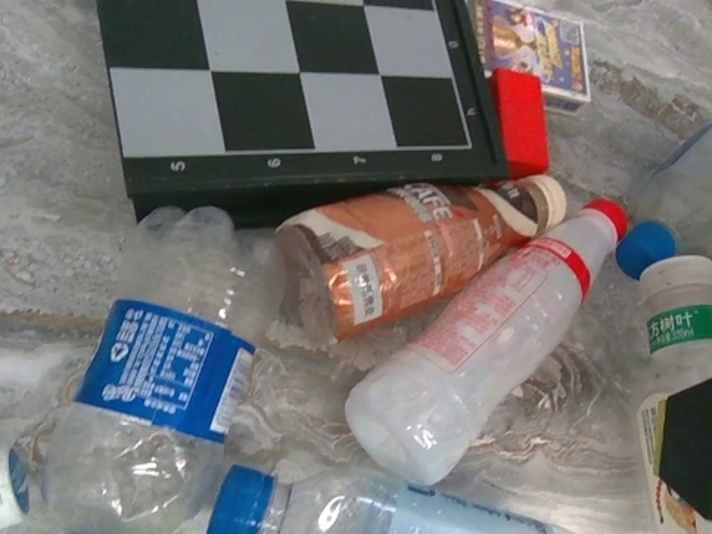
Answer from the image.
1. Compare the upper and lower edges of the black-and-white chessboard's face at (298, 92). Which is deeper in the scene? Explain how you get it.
Normal (right, down, forward): x=0.21, y=-0.35, z=-0.91
Result: upper
